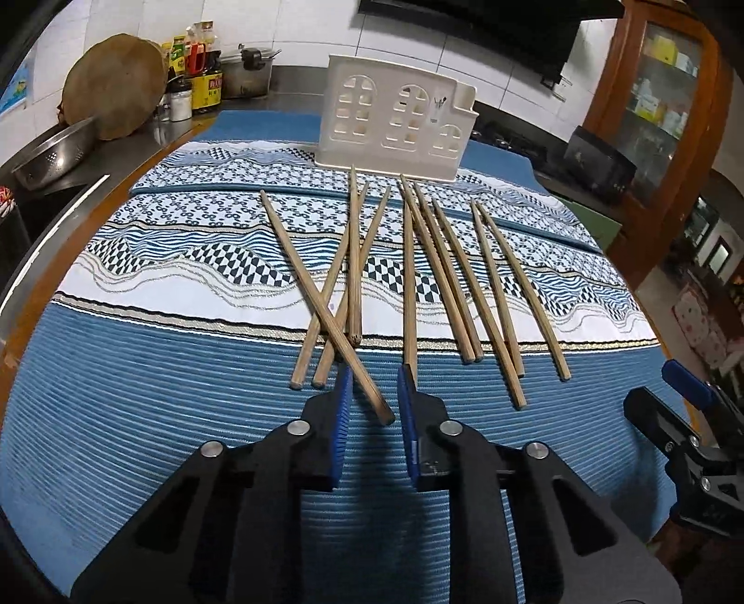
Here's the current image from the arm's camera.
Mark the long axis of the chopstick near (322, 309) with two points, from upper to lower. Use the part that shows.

(259, 191) and (391, 423)

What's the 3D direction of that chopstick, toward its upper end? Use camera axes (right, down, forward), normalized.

[-0.49, -0.68, 0.55]

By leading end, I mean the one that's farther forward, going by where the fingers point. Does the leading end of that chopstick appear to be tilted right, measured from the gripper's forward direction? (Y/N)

N

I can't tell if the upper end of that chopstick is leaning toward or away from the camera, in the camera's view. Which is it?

Away from the camera

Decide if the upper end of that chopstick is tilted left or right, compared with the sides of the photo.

Left

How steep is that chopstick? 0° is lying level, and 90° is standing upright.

4 degrees

